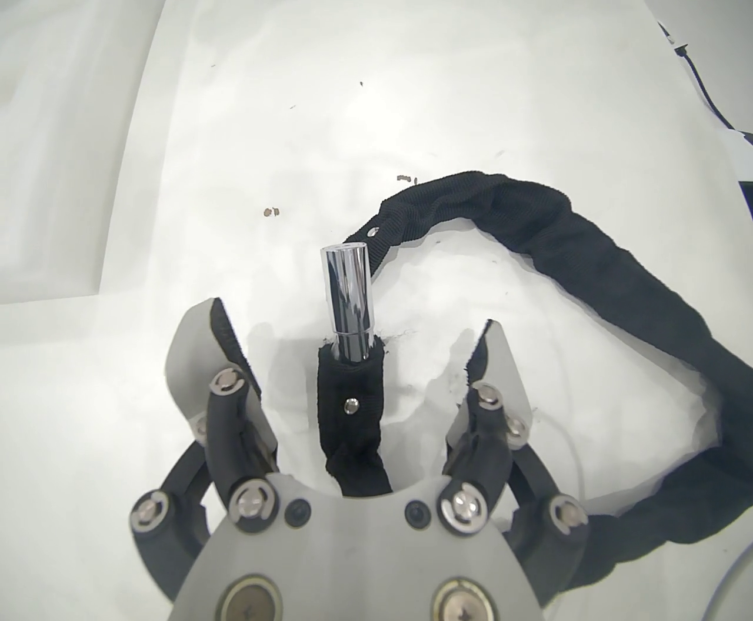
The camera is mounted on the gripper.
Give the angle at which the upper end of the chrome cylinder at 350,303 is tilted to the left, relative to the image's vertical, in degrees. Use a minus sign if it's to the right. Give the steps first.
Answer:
Ends: upper 347,242; lower 354,362
Result: 3
